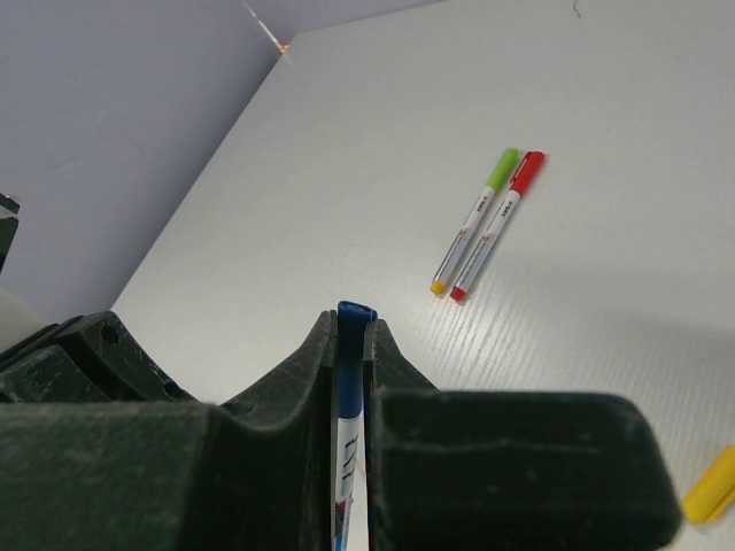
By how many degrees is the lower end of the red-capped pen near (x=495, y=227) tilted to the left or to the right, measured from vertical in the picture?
30 degrees to the left.
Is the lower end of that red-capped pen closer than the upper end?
Yep.
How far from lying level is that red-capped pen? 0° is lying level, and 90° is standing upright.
1 degree.
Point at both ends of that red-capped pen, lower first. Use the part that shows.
(x=454, y=299) and (x=538, y=151)
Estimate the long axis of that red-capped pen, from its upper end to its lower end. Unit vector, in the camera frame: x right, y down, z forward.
[-0.52, 0.84, -0.16]
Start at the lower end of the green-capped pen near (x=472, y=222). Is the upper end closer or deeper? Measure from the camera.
Deeper.
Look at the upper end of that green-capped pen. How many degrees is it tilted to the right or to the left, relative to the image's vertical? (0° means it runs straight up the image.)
29 degrees to the right.
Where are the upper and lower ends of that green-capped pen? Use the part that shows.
(x=514, y=148) and (x=433, y=291)
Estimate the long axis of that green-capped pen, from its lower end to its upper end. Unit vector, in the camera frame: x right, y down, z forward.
[0.51, -0.84, 0.17]
